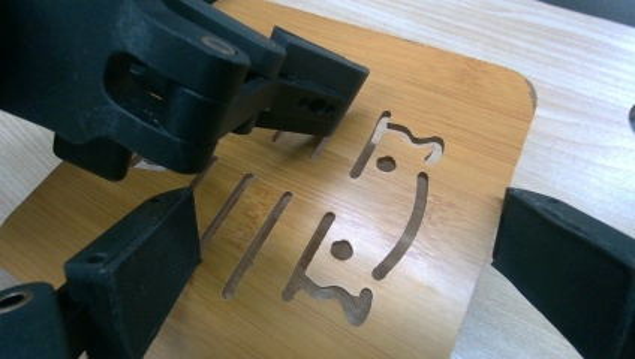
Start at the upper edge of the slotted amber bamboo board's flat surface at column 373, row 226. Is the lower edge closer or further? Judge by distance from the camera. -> closer
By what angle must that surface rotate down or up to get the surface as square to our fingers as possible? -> turn it 42 degrees down
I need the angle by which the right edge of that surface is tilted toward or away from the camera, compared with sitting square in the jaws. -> 9 degrees toward
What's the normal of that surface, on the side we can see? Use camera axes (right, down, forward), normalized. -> (-0.15, -0.41, -0.90)
